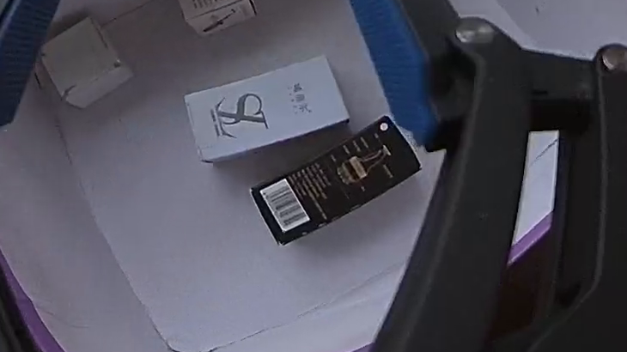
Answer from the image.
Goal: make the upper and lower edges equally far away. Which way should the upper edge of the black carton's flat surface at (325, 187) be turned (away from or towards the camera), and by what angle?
turn it away from the camera by 1°
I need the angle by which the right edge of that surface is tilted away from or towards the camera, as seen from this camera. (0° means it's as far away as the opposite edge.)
away by 1°
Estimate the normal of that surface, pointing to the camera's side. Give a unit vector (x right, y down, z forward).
[0.00, 0.00, -1.00]
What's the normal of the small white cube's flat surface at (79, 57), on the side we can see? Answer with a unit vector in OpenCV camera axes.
[0.06, 0.01, -1.00]
